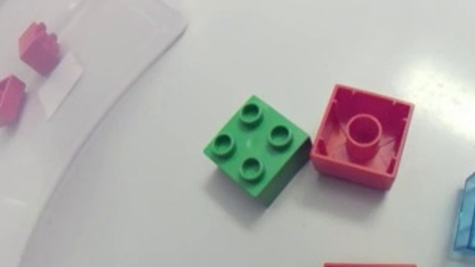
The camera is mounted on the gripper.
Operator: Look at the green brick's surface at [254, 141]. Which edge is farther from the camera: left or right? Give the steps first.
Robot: Normal (right, down, forward): x=-0.31, y=-0.37, z=-0.88
Result: The left edge.
